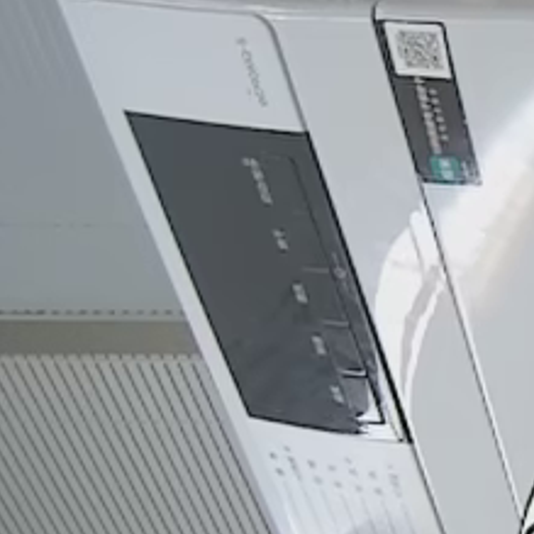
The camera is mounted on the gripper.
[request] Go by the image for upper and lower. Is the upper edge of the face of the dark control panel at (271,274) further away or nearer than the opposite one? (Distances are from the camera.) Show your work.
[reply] Normal (right, down, forward): x=-0.54, y=0.53, z=-0.65
Result: nearer
